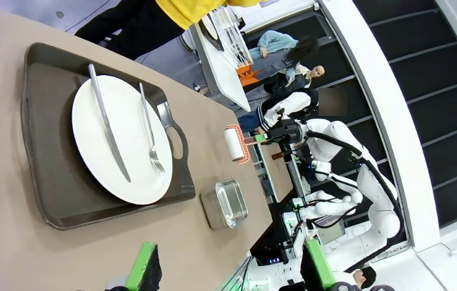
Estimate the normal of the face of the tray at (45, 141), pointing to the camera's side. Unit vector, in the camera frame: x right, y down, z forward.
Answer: [0.86, -0.36, -0.37]
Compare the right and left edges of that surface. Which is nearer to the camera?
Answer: the left edge
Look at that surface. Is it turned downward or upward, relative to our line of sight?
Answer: upward
